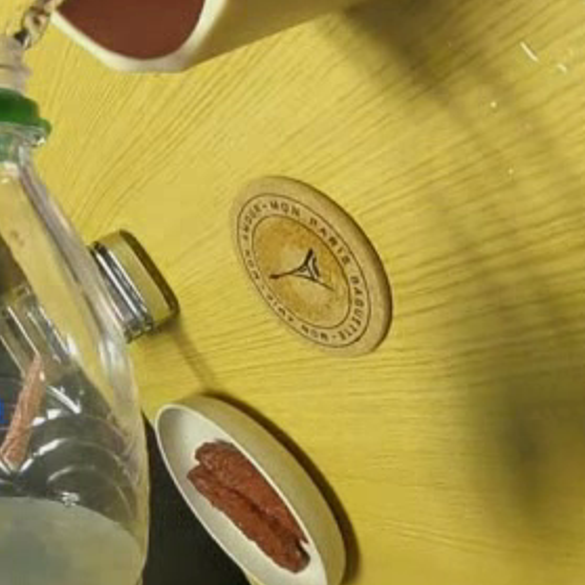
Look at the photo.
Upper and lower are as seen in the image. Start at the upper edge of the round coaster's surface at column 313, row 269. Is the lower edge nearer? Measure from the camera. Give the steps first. Normal (right, down, forward): (-0.72, 0.49, -0.50)
Result: no
